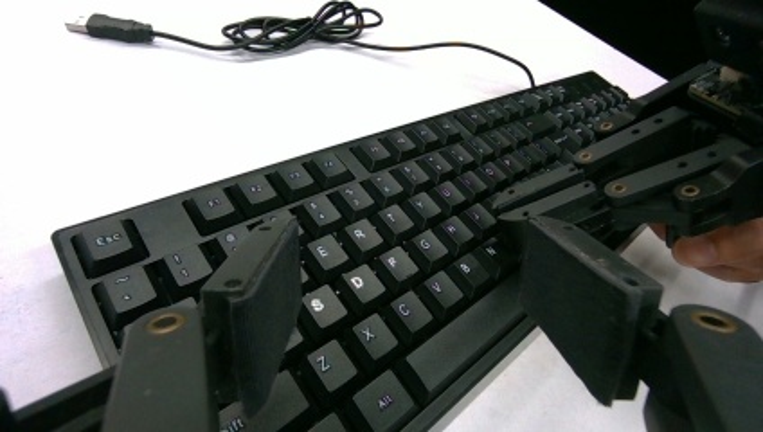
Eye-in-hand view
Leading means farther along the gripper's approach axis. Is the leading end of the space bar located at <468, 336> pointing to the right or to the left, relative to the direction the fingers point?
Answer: right
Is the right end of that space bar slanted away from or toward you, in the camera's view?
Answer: away
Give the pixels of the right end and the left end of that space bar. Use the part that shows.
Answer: <525, 284> and <409, 390>
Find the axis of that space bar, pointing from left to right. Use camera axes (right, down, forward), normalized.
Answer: (0.73, -0.37, 0.58)
